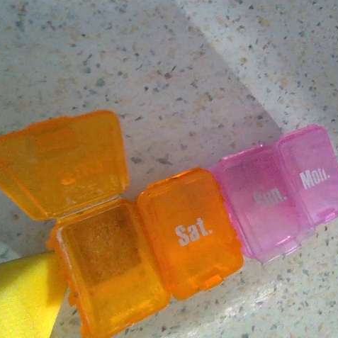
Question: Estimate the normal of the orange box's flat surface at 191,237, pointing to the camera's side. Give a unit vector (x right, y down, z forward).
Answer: x=0.15, y=-0.15, z=-0.98

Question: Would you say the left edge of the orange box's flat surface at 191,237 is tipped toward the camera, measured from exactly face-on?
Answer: yes

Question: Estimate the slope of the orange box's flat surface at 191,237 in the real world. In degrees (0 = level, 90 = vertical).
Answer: 4 deg

